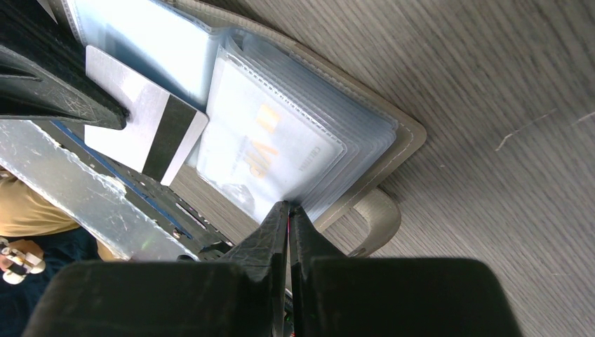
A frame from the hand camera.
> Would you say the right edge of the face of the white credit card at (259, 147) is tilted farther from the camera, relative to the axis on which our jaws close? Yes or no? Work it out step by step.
Normal (right, down, forward): (-0.51, 0.61, -0.61)
Line between the fingertips: (1.00, 0.00, 0.02)
Result: No
